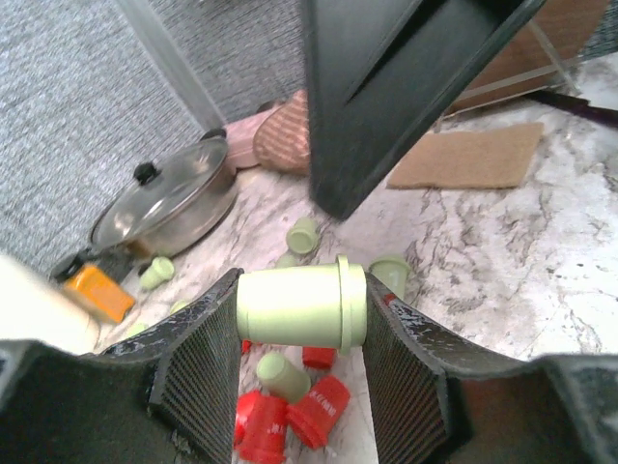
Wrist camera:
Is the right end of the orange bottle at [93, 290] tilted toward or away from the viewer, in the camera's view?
away
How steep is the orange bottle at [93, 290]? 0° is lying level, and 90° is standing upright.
87 degrees
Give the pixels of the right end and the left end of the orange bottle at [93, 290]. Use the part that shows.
[125, 317] and [61, 261]
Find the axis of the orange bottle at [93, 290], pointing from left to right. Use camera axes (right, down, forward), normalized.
x=0.46, y=0.73, z=0.50
